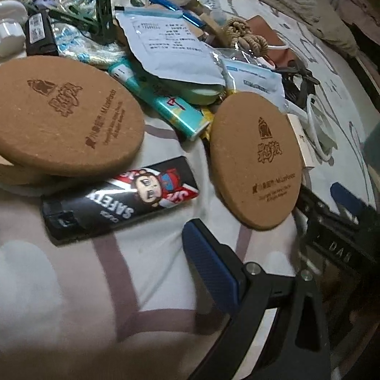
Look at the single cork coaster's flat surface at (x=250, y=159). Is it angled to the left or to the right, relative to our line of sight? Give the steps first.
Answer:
Normal (right, down, forward): [0.43, -0.12, -0.89]
Result: right
